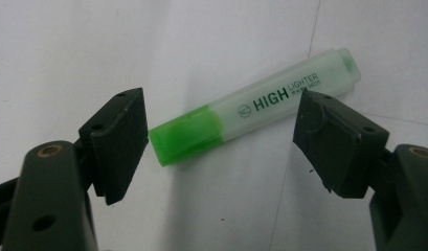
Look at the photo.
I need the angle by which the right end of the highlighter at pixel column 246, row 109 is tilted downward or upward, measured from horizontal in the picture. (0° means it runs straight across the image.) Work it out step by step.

Ends: right column 352, row 56; left column 156, row 154
Result: 26° upward

